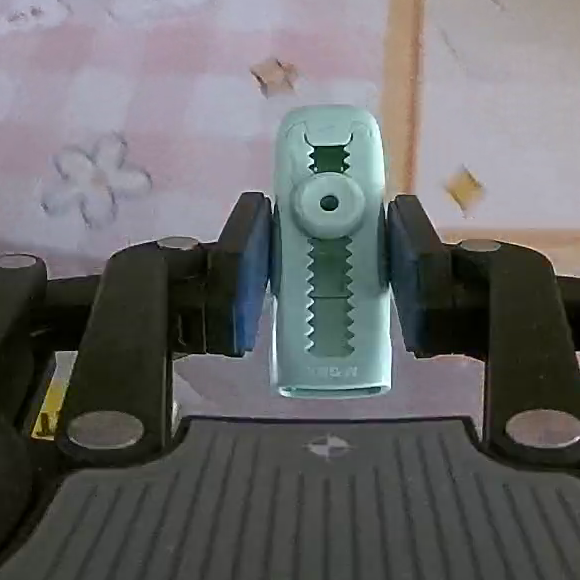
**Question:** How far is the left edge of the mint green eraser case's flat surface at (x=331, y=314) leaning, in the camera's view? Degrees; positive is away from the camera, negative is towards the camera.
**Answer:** 1

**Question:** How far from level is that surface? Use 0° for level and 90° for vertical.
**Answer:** 23 degrees

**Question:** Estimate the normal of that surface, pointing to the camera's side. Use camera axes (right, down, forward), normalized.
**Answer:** x=-0.07, y=-0.03, z=-1.00

